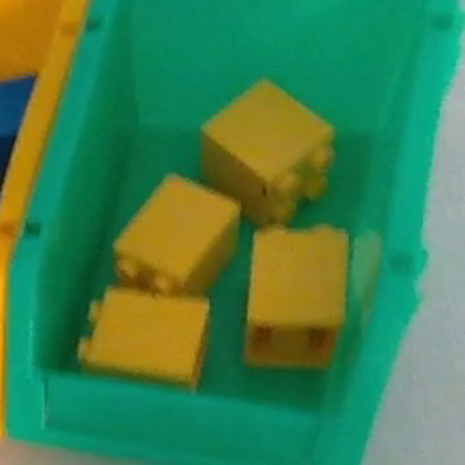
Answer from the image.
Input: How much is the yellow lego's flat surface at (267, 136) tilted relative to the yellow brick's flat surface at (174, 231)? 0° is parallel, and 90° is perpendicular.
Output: 0 degrees
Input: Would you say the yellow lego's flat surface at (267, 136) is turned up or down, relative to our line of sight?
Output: up
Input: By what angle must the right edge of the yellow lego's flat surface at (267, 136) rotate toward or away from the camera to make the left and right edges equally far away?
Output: turn it toward the camera by 3 degrees
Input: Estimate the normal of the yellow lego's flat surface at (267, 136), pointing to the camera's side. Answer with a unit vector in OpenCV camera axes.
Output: [0.03, -0.57, -0.82]
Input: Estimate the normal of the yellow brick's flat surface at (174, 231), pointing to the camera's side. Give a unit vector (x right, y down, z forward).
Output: [0.03, -0.57, -0.82]
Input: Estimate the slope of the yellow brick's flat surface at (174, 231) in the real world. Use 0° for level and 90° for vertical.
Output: 2 degrees
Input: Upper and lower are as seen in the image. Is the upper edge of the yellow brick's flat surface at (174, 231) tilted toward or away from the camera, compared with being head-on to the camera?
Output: away from the camera
